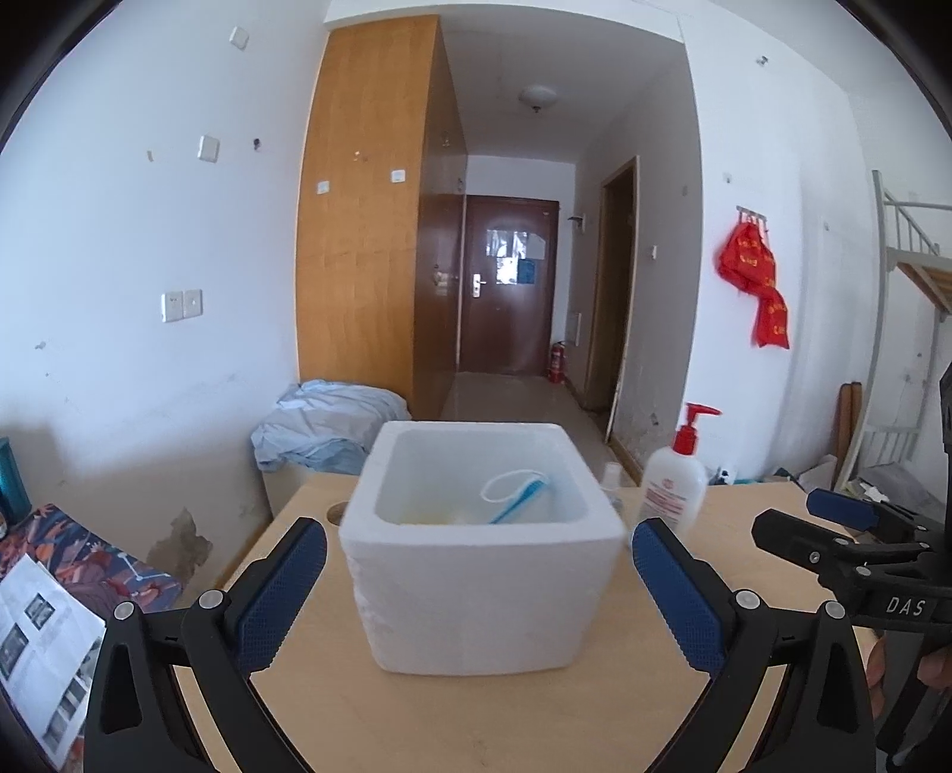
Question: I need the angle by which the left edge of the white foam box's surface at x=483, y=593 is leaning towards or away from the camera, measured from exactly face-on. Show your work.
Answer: Normal (right, down, forward): x=0.05, y=0.29, z=-0.96
Result: Towards the camera by 6°.

